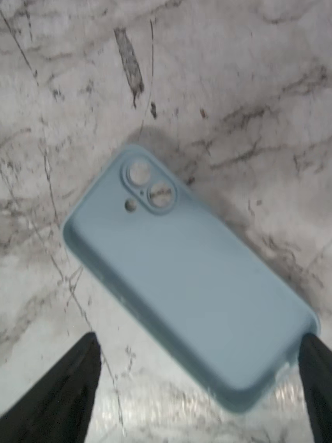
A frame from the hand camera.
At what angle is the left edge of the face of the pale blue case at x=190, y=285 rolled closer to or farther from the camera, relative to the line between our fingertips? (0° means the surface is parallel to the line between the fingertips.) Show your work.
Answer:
Normal (right, down, forward): x=-0.21, y=0.09, z=-0.97
Line between the fingertips: x=0.99, y=0.00, z=-0.12
Result: farther from the camera by 5°
